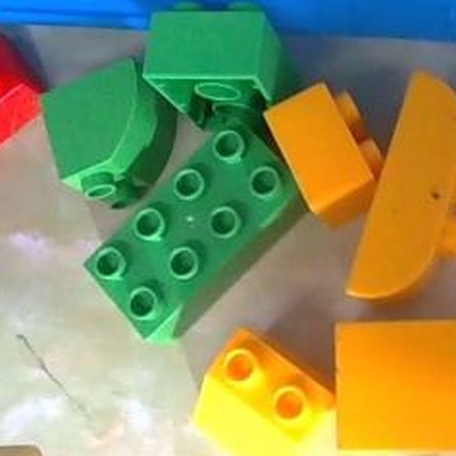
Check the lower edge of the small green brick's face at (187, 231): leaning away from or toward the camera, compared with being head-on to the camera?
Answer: toward
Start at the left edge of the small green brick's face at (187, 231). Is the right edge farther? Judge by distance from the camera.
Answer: nope
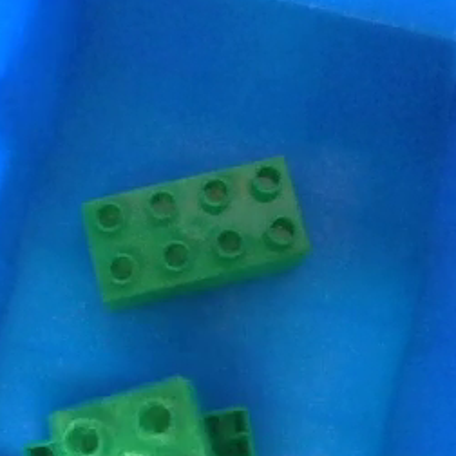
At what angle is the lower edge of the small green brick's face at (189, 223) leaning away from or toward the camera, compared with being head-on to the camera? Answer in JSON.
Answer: {"direction": "toward", "degrees": 14}
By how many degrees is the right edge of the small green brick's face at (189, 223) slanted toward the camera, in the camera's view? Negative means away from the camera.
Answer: -2
